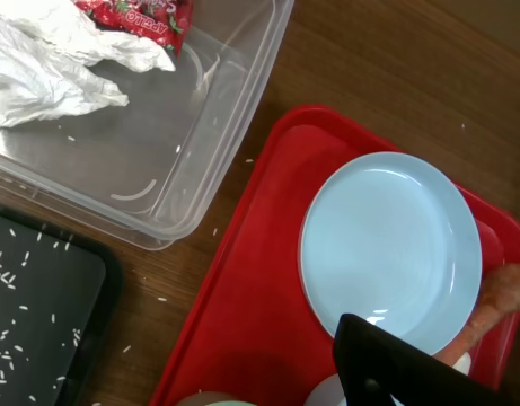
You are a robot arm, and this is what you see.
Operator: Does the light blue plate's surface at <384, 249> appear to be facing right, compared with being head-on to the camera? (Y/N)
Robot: Y
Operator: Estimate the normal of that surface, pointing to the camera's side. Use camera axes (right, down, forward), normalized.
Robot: x=0.43, y=-0.08, z=-0.90
